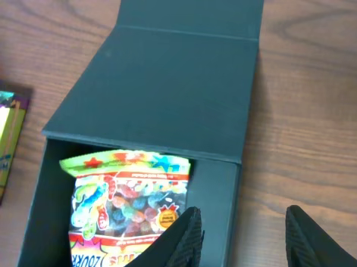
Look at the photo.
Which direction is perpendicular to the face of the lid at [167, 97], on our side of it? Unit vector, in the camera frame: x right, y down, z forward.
[-0.19, -0.55, -0.81]
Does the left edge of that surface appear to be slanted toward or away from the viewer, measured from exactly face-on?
Away from the viewer
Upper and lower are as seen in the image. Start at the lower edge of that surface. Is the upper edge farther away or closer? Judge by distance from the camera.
Farther away
